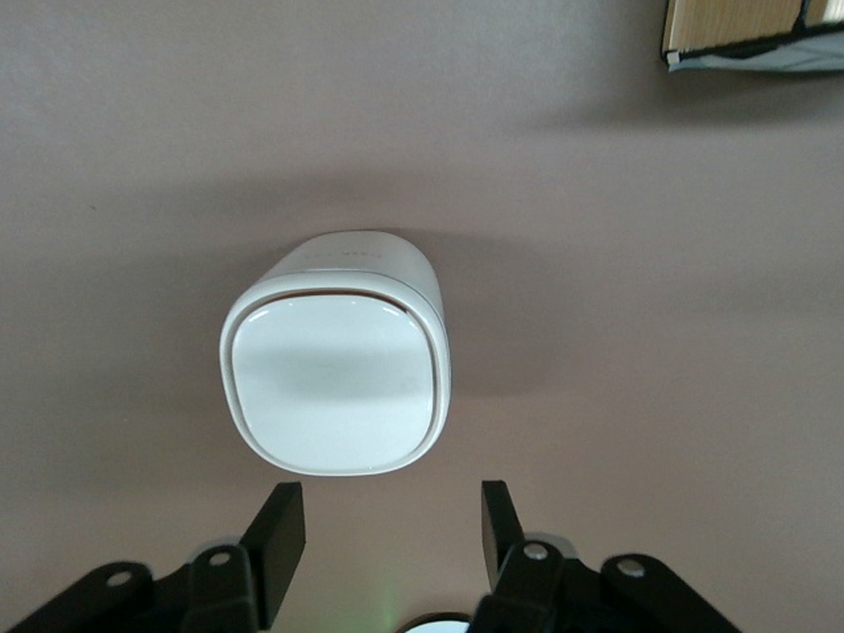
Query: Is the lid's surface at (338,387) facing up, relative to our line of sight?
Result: no
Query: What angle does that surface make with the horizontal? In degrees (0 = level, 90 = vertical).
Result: 2°
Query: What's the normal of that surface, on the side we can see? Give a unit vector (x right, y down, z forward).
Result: [0.00, 0.37, -0.93]
